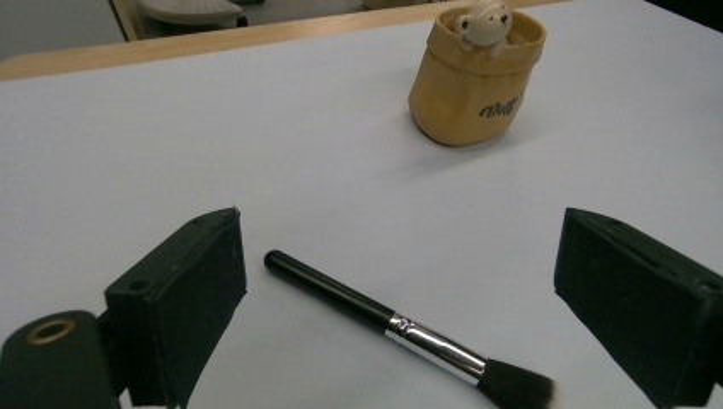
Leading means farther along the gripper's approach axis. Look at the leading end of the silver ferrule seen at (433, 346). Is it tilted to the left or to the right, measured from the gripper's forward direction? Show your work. Ends: left (388, 322); right (482, 372)
Axis, right to left (right, down, forward): (-0.87, -0.39, 0.29)
Fingers: (0.00, -0.30, 0.95)
Result: Left
